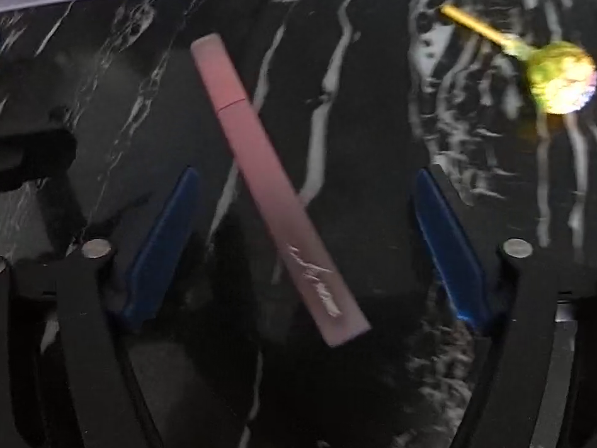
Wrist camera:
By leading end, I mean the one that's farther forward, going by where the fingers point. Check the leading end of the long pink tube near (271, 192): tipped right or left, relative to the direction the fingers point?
Left

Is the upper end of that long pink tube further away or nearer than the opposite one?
Further away

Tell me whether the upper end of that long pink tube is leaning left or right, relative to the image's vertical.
Left

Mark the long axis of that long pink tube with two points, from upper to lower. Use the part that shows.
(198, 38) and (353, 339)

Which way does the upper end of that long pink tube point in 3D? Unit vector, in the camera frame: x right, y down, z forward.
(-0.45, -0.86, 0.24)

